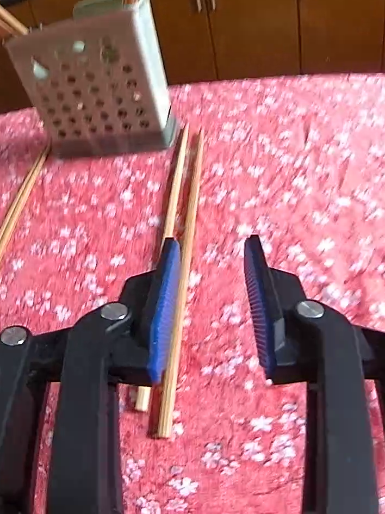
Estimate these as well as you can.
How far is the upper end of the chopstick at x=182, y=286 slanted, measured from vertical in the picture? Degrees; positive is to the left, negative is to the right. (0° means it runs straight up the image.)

-7

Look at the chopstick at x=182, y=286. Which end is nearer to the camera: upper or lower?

the lower end

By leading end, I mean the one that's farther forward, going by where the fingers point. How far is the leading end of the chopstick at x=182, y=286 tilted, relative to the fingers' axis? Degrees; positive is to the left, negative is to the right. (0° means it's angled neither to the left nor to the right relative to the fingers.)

-4

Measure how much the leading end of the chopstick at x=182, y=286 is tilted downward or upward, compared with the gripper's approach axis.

26 deg upward

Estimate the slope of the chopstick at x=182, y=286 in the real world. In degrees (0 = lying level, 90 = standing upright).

1 deg

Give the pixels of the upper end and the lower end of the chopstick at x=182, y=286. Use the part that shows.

x=202, y=131 and x=165, y=438

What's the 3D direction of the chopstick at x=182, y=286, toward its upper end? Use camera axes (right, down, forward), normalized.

x=0.10, y=-0.84, z=0.54

